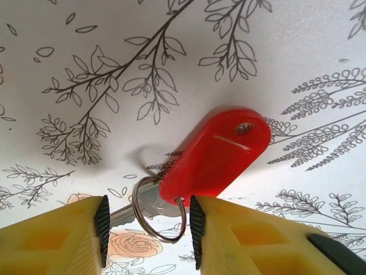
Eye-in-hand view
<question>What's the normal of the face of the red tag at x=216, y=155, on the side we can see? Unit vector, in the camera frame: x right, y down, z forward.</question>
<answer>[0.00, 0.64, -0.77]</answer>
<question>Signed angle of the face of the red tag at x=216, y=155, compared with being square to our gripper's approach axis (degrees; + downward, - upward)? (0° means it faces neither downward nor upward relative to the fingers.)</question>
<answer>8</answer>
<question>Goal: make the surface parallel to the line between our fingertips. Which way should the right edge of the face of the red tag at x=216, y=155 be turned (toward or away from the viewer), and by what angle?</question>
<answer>Turn it 6 degrees away from the viewer.</answer>
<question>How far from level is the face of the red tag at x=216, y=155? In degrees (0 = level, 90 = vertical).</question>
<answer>4 degrees.</answer>
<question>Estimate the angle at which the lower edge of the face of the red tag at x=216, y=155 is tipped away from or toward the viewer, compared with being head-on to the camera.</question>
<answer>44 degrees away.</answer>
